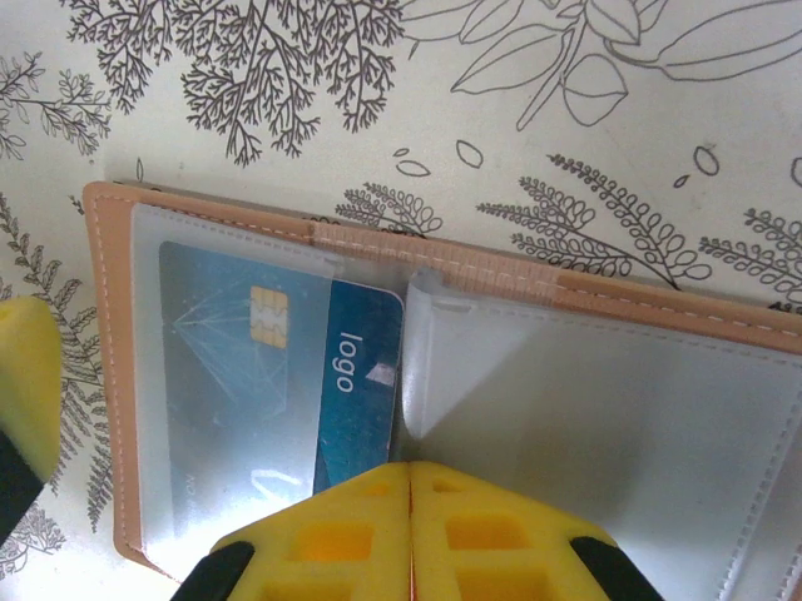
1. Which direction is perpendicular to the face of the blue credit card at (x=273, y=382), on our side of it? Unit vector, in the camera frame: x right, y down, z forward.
x=-0.38, y=0.23, z=-0.90
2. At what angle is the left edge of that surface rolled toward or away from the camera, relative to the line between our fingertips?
22° away
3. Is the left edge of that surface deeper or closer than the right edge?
deeper
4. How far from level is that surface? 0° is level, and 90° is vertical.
0°
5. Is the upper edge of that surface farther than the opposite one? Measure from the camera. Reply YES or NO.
NO
